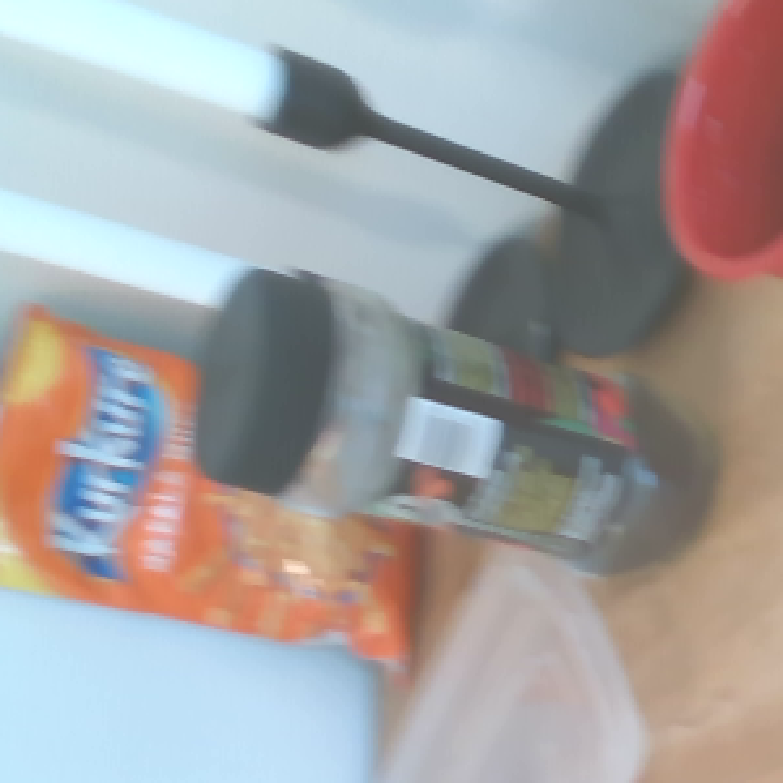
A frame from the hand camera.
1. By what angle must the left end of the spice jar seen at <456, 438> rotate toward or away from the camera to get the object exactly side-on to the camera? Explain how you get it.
Ends: left <199, 358>; right <705, 516>
Axis, right to left (right, down, forward): x=-0.87, y=-0.28, z=-0.39
Result: Turn it away from the camera by 27°
